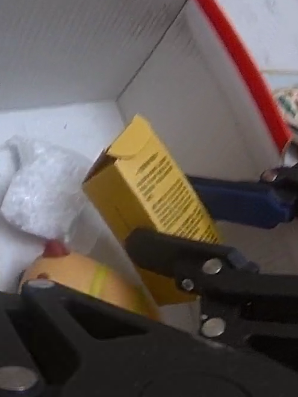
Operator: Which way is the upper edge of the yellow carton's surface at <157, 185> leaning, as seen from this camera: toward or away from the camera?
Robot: away from the camera
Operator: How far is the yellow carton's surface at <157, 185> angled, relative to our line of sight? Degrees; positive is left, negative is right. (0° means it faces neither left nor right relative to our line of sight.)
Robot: -36
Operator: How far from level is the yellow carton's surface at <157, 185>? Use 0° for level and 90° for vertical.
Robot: 7 degrees
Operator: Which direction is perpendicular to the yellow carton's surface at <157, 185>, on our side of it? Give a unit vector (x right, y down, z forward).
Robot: [0.55, -0.27, -0.79]
